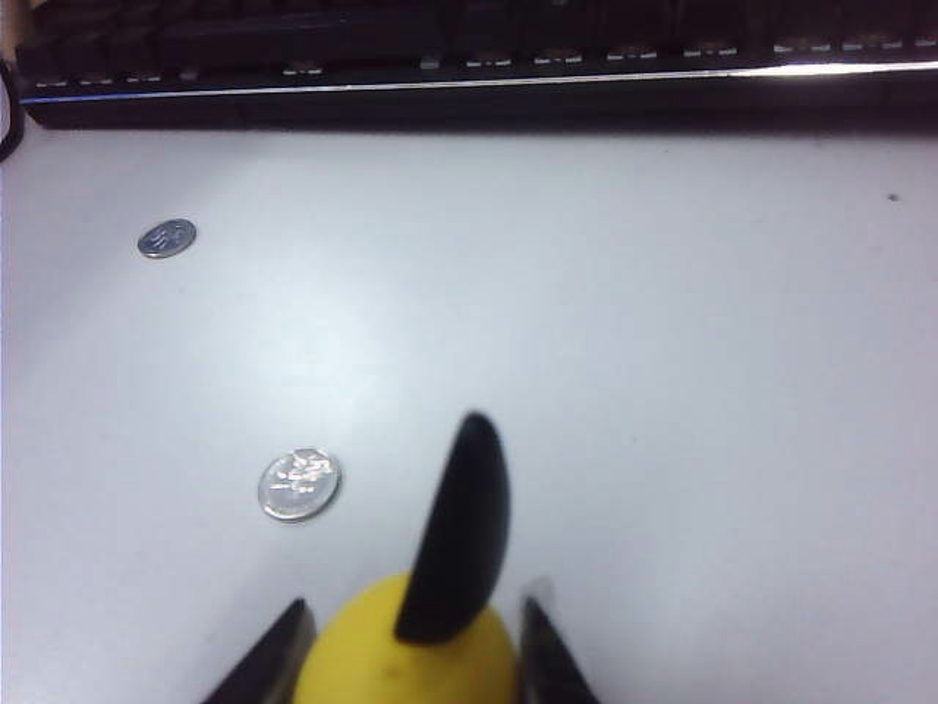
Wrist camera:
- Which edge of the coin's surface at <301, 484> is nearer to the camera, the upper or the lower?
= lower
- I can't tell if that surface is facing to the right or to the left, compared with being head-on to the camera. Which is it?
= left
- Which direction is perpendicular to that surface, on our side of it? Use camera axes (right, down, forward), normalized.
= x=-0.14, y=-0.66, z=-0.74
